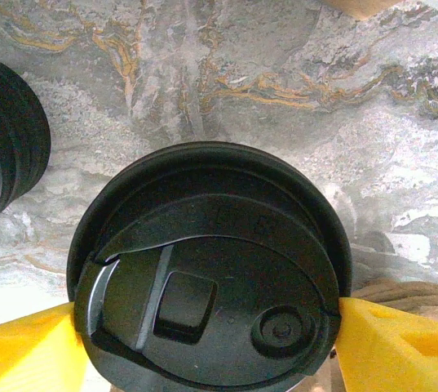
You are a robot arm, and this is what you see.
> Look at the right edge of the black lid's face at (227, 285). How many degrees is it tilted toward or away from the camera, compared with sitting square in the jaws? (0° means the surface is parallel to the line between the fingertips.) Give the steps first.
Normal (right, down, forward): [0.04, 0.28, -0.96]
Line between the fingertips: [1.00, -0.02, 0.03]
Result: away from the camera by 1°
